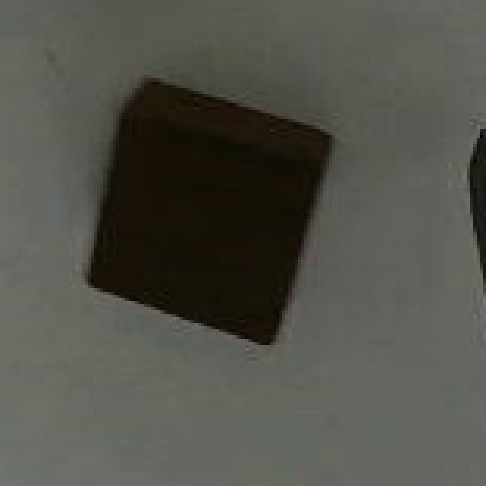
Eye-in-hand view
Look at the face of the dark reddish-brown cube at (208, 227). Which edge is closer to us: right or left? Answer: the right edge
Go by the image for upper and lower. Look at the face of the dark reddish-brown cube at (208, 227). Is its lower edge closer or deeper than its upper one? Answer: deeper
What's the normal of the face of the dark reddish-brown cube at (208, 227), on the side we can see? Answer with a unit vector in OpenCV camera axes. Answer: [-0.17, 0.39, -0.91]
